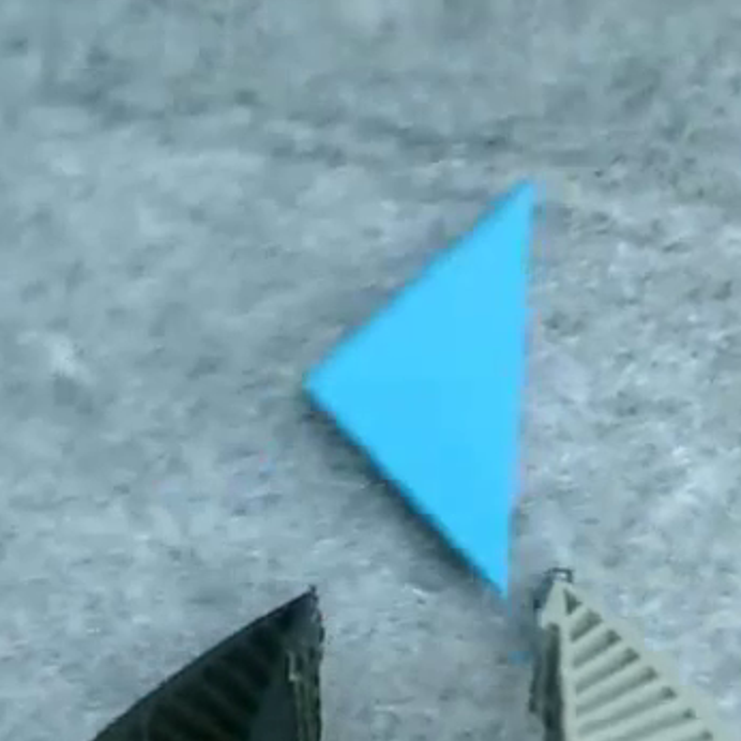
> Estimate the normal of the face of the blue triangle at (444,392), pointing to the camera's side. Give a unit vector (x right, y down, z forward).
(0.01, 0.16, -0.99)
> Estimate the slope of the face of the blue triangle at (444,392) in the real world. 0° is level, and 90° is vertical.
6°
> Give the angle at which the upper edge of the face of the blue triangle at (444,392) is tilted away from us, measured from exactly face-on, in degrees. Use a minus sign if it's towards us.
-11
